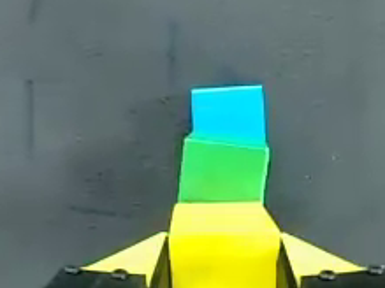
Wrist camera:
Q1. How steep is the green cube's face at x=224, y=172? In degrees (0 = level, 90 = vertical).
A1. 4°

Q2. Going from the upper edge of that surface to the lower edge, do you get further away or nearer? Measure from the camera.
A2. Further away

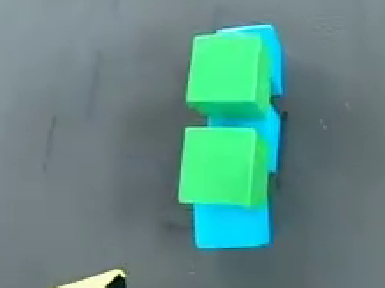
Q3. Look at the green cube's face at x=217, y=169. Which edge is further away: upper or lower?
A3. Upper

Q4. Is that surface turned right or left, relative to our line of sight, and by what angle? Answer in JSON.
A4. {"direction": "left", "degrees": 17}

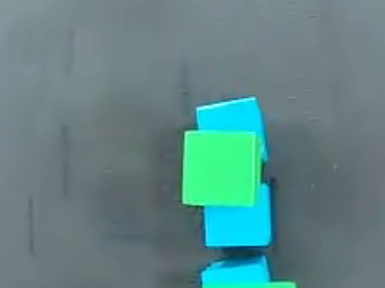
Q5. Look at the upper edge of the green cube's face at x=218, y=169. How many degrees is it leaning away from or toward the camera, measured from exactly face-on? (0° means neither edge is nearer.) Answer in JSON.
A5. {"direction": "away", "degrees": 4}

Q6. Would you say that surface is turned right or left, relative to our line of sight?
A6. Left

